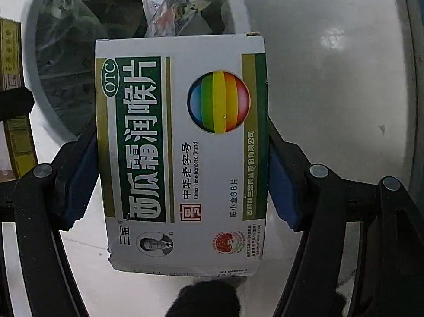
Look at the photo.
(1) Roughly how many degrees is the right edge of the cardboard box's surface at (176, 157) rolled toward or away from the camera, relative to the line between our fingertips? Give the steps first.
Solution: Normal (right, down, forward): (0.06, 0.22, -0.97)
Line between the fingertips: (0.99, -0.02, 0.11)
Result: 3° toward
